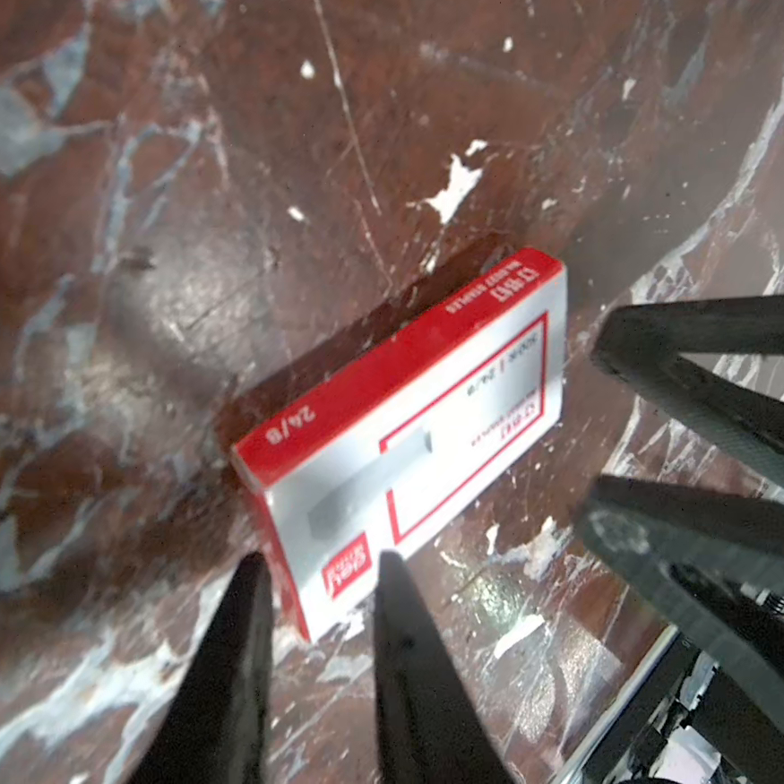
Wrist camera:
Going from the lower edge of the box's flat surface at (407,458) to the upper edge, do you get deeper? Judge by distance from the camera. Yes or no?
no

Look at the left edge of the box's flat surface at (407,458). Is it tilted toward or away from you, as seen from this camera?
toward

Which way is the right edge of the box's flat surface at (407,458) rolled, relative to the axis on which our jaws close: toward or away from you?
away

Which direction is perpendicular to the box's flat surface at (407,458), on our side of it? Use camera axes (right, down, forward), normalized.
(0.65, 0.45, -0.61)

